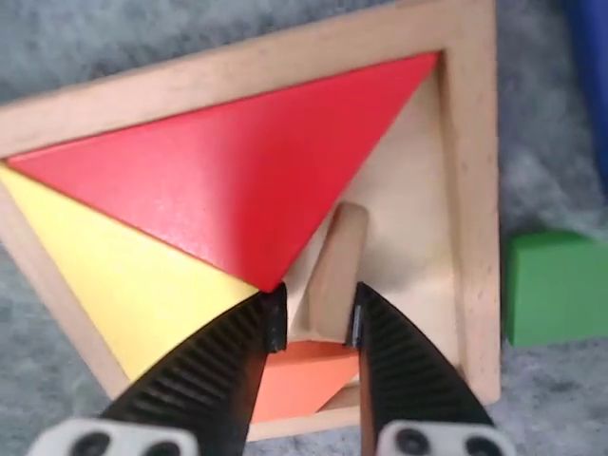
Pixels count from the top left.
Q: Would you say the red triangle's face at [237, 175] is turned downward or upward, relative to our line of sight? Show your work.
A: Normal (right, down, forward): (0.03, 0.51, -0.86)
Result: Down
